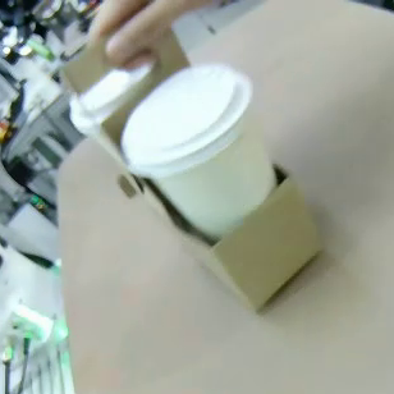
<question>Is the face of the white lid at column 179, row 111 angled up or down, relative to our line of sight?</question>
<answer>up</answer>
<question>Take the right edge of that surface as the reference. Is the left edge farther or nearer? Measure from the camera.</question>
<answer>farther</answer>
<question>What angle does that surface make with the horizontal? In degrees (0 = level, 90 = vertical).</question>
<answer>17 deg</answer>
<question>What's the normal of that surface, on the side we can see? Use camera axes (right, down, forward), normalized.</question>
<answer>x=-0.43, y=-0.53, z=-0.73</answer>
